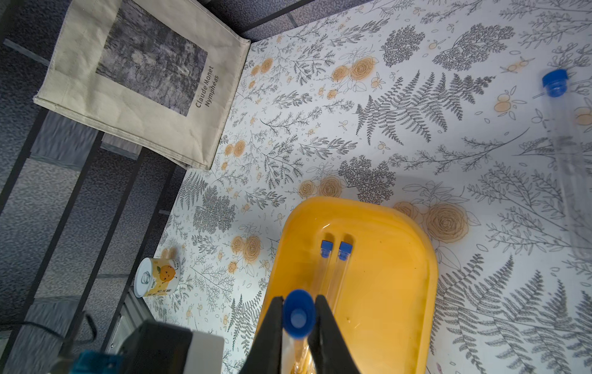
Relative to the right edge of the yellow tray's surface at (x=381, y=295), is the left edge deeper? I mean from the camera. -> Yes.
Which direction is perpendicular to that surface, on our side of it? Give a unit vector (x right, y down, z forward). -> [-0.55, -0.29, -0.78]
